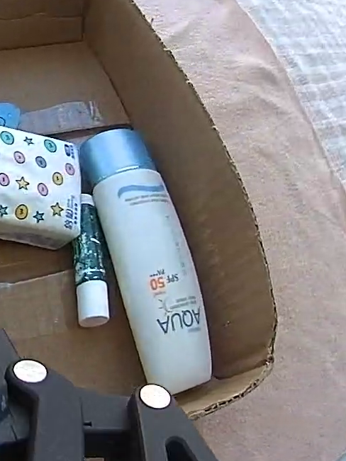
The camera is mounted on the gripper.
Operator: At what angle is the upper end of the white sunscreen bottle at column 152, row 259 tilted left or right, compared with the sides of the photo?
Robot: 15 deg left
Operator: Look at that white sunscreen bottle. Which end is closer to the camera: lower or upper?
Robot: lower
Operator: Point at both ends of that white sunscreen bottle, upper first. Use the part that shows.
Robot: column 107, row 130 and column 178, row 393
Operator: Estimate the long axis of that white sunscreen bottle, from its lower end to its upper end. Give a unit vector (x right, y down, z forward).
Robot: [-0.34, -0.89, 0.30]
